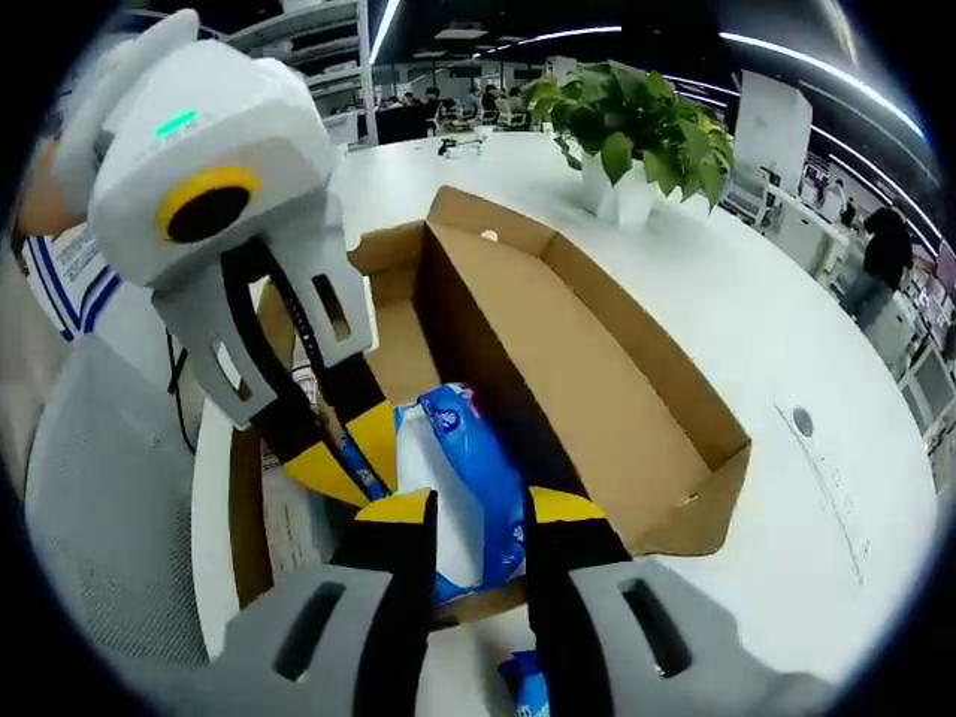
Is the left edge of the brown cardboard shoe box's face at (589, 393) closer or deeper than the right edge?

closer

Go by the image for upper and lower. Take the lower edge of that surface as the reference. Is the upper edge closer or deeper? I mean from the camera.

deeper

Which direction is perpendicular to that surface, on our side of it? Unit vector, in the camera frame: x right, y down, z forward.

x=0.46, y=-0.71, z=-0.54

